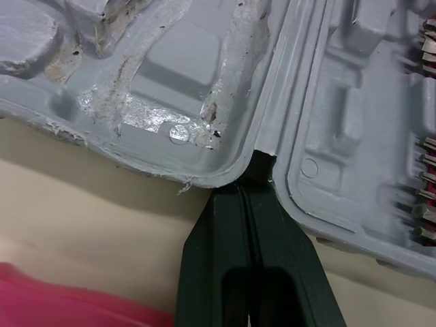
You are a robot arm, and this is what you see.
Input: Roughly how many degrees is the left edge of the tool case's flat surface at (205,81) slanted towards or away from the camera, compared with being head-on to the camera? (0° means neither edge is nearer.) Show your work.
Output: Normal (right, down, forward): (0.15, -0.27, -0.95)
Result: Towards the camera by 7°.
